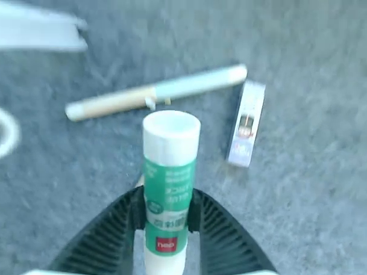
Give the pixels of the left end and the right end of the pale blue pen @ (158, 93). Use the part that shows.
(66, 114) and (247, 72)

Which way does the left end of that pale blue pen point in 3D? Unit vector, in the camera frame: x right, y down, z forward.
x=-0.97, y=0.23, z=-0.01

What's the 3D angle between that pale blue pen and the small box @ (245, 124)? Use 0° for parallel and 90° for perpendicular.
64°

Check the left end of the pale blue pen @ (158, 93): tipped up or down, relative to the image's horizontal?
down

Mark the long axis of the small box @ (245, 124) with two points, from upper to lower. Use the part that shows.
(254, 81) and (237, 165)

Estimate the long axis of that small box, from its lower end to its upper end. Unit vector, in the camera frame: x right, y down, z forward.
x=0.22, y=-0.97, z=0.12

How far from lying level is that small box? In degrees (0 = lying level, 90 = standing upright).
0°

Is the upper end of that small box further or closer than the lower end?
further

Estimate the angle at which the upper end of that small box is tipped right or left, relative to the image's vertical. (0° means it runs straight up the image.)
12° right

